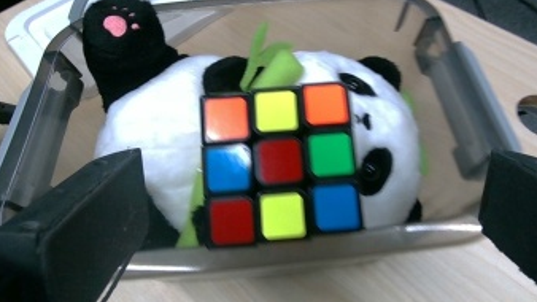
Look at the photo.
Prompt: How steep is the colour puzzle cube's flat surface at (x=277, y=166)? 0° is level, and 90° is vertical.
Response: 23°

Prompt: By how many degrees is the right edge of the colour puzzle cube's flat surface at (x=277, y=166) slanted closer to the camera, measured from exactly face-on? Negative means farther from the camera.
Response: 1

